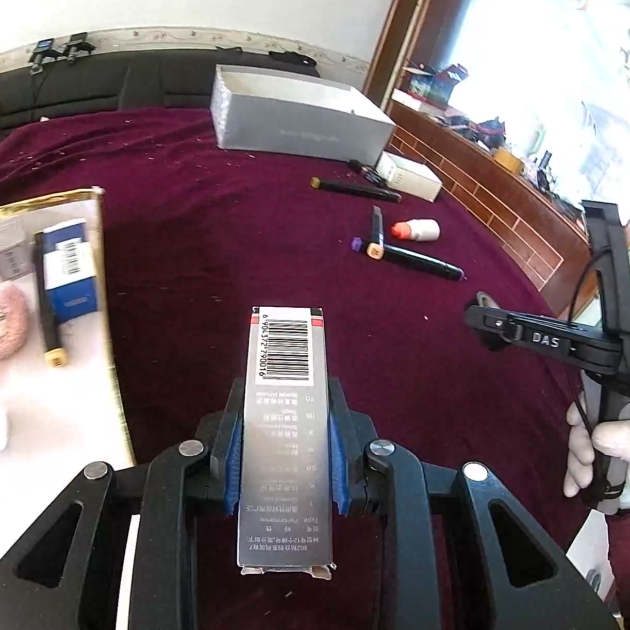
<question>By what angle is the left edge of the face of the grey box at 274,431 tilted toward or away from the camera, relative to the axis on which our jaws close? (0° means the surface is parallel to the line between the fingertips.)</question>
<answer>3 degrees toward the camera.</answer>
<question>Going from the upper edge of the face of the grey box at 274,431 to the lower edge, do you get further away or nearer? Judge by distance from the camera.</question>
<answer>Nearer.</answer>
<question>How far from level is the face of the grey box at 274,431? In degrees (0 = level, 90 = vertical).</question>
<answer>12 degrees.</answer>
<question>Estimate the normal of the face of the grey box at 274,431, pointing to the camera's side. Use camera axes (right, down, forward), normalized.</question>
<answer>[0.14, -0.57, -0.81]</answer>
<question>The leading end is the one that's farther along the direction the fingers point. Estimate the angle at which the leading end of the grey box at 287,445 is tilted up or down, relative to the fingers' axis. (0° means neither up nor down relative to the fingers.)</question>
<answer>39 degrees up.</answer>
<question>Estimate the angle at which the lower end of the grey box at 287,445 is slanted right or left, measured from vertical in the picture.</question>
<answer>2 degrees left.</answer>
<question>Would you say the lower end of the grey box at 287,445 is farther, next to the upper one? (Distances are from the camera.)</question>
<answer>Nope.</answer>
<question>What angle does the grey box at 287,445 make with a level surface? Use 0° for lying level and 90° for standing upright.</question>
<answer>7 degrees.</answer>
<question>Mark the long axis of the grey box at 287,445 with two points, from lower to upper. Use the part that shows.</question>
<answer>283,579 and 290,307</answer>
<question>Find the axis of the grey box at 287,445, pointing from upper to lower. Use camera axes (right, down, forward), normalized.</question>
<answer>[0.03, 0.83, -0.56]</answer>
